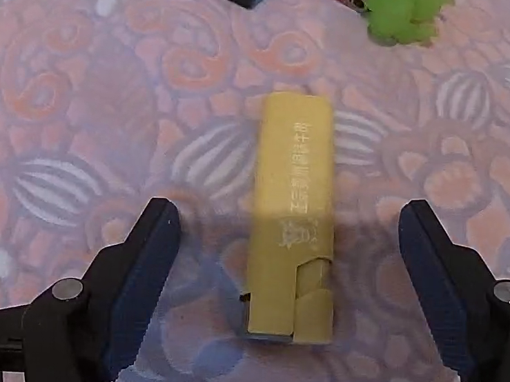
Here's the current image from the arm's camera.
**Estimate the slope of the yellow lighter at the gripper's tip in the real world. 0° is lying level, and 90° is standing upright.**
1°.

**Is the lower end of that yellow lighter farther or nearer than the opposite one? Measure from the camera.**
Nearer.

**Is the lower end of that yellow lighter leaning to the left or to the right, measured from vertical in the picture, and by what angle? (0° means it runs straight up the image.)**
To the left by 4°.

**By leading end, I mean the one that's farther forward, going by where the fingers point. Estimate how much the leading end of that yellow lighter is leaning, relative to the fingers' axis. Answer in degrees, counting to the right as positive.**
6

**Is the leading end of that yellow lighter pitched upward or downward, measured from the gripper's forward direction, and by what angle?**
Upward by 37°.

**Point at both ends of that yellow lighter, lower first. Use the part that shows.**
(283,344) and (301,91)

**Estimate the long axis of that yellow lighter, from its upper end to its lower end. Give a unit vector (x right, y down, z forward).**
(-0.11, 0.90, -0.42)

